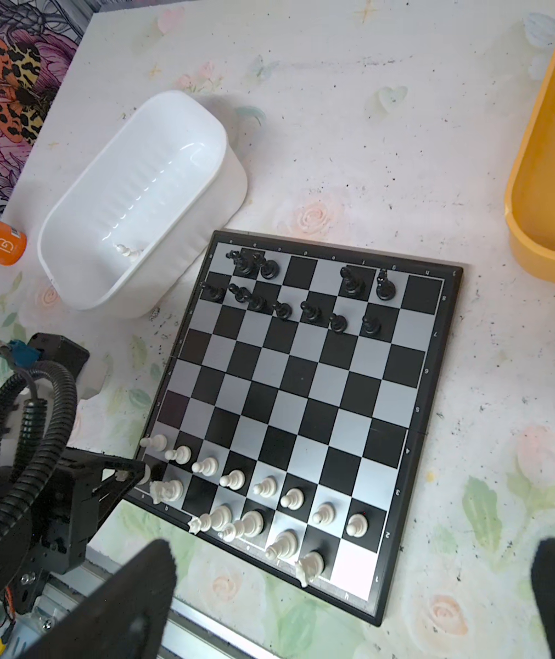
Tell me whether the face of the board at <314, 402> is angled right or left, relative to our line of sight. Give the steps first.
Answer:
Normal (right, down, forward): [-0.46, -0.29, -0.84]
Result: left
